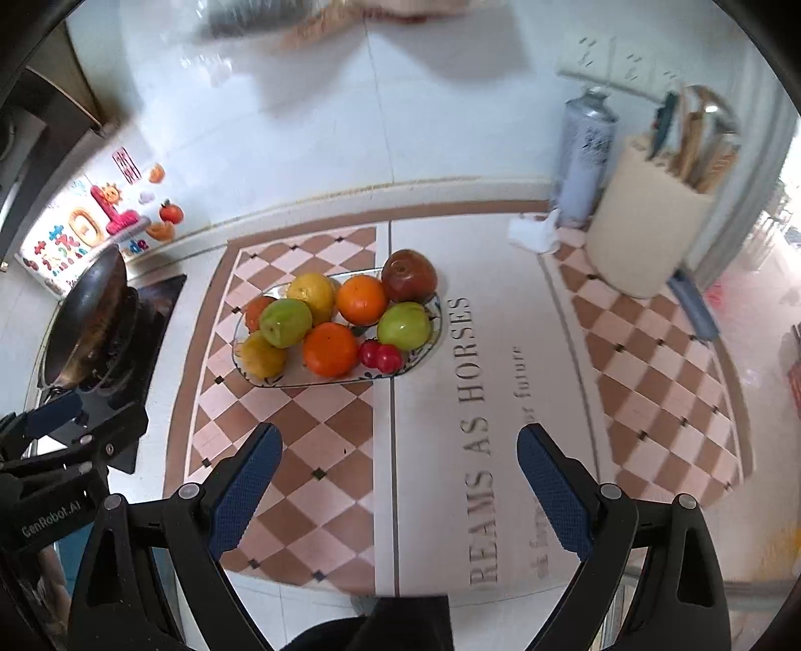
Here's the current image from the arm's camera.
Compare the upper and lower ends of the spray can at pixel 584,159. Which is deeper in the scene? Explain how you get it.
Ends: upper 594,90; lower 567,228
Axis, lower to upper (right, down, forward): x=-0.14, y=-0.57, z=-0.81
Result: Lower.
